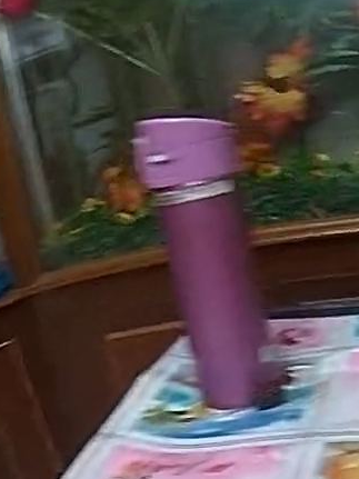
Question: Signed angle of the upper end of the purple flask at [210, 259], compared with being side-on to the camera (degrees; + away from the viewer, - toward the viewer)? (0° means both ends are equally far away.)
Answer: -12

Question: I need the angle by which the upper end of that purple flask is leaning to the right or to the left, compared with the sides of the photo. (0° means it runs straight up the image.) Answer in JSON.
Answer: {"direction": "left", "degrees": 13}

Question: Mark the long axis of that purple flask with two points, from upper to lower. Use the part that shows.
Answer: [176, 112] and [245, 409]

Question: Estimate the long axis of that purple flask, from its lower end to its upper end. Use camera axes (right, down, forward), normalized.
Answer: (-0.24, -0.96, -0.16)

